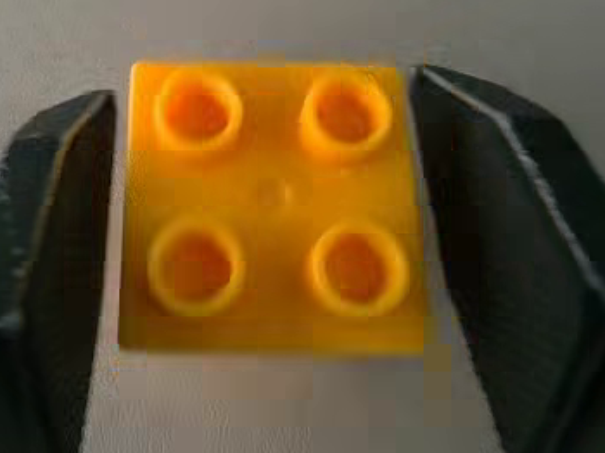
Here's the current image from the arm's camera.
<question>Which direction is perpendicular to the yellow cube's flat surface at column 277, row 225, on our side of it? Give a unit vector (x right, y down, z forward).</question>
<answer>(0.06, -0.18, -0.98)</answer>
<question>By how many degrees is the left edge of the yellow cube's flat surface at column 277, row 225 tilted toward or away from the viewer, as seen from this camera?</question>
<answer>1 degree toward.</answer>
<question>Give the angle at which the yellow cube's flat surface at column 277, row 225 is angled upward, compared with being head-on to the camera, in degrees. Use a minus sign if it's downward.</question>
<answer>11</answer>
